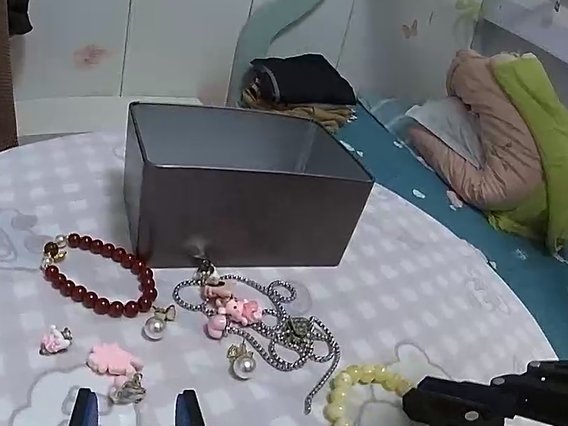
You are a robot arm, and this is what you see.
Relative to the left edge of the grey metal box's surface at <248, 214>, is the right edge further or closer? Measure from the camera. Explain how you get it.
Normal (right, down, forward): x=0.35, y=0.57, z=-0.74
Result: further

